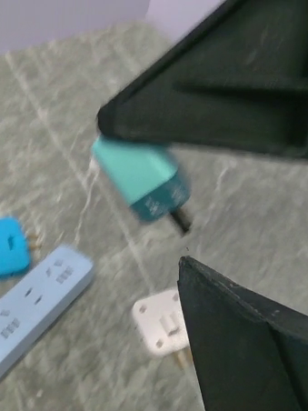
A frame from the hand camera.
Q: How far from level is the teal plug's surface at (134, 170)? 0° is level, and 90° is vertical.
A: 56°
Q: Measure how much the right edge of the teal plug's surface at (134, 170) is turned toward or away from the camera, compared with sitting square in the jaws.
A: 19° toward the camera
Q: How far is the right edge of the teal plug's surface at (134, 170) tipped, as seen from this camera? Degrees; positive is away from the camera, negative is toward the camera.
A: -13
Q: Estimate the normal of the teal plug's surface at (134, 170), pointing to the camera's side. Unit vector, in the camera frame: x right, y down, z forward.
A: x=-0.16, y=0.17, z=-0.97
